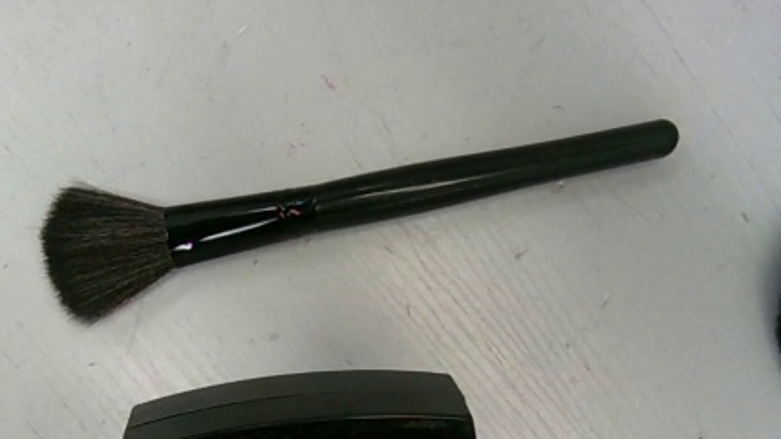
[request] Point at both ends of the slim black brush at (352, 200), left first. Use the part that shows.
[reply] (45, 264) and (679, 135)
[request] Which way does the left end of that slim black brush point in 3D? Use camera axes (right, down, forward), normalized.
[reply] (-0.98, 0.18, -0.06)
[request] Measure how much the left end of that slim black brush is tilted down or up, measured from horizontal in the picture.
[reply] down by 11 deg
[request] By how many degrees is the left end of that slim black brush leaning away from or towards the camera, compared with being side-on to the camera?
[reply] towards by 1 deg
